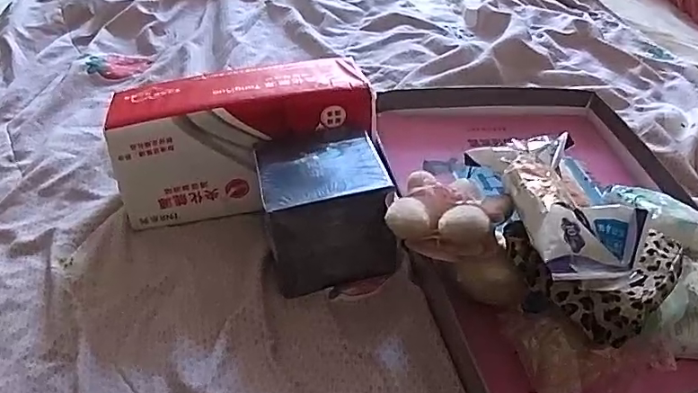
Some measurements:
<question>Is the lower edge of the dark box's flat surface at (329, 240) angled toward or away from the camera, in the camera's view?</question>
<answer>away from the camera</answer>
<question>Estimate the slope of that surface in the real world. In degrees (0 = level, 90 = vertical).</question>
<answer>84 degrees</answer>
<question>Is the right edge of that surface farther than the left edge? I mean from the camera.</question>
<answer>yes</answer>
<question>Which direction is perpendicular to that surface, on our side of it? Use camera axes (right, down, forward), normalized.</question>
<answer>(0.24, 0.56, -0.80)</answer>
